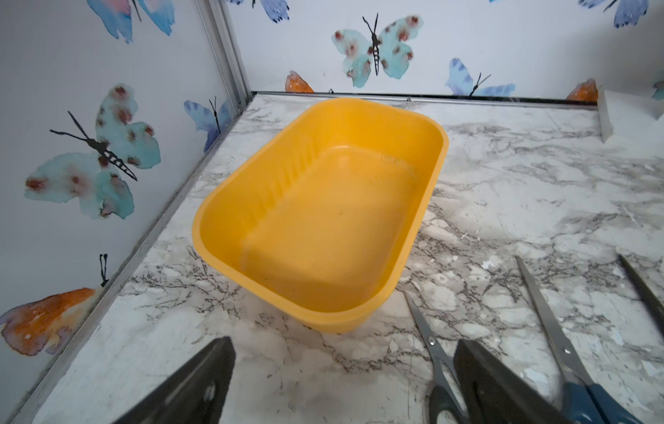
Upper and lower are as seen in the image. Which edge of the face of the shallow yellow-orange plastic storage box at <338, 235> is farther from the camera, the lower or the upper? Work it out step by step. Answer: Normal (right, down, forward): x=-0.04, y=-0.66, z=-0.75
Result: The upper edge.
